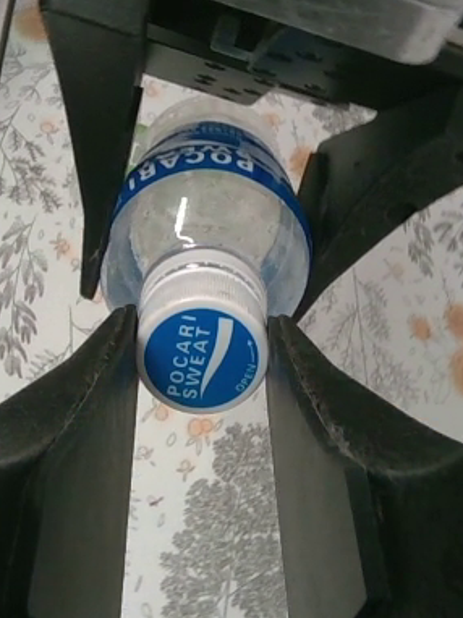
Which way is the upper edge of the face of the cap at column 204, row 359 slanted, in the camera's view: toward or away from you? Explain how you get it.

Normal (right, down, forward): x=0.02, y=0.45, z=-0.89
Result: toward me

